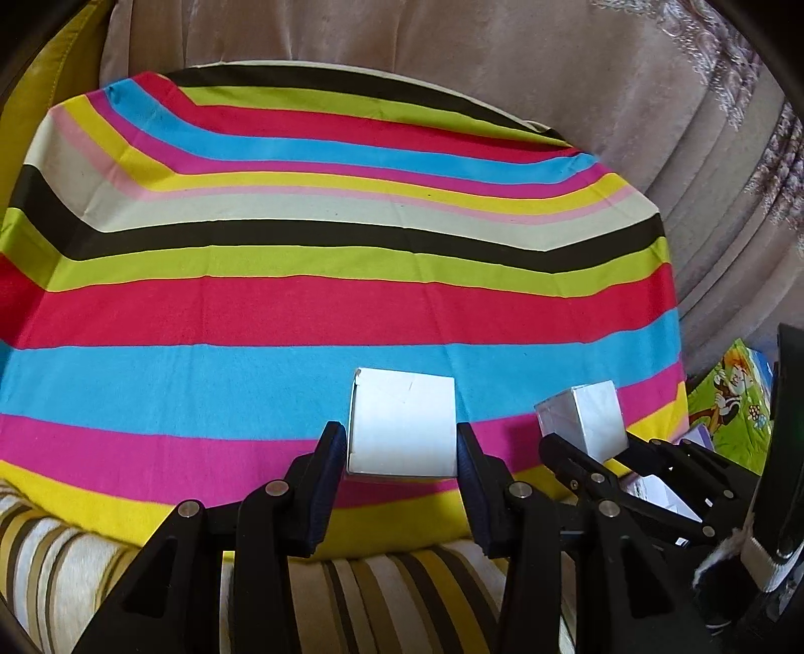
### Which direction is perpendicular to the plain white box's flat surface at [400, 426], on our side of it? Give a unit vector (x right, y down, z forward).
x=0.22, y=-0.48, z=-0.85

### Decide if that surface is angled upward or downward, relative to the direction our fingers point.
upward

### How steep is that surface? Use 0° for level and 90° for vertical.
10°

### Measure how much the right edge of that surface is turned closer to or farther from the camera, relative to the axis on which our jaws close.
11° farther from the camera

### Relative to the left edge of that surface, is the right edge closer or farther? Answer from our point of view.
farther

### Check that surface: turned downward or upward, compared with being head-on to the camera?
upward

